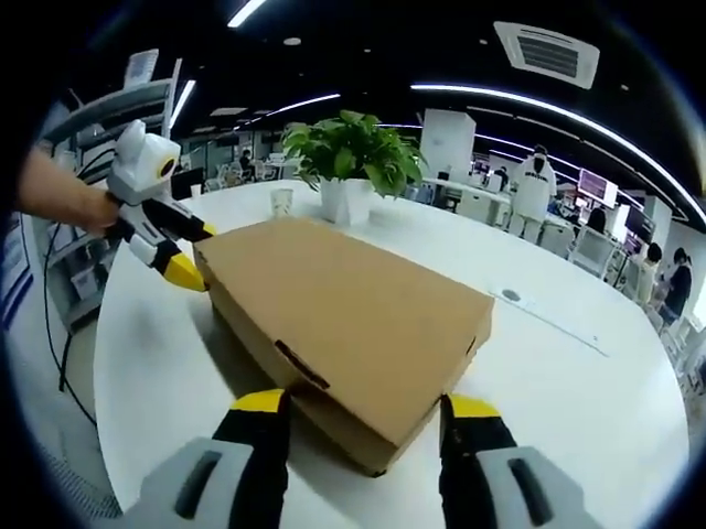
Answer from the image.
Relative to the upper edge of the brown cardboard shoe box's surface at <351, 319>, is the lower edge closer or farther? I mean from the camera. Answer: closer
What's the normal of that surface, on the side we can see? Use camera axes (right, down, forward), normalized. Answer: [0.03, -0.86, -0.52]
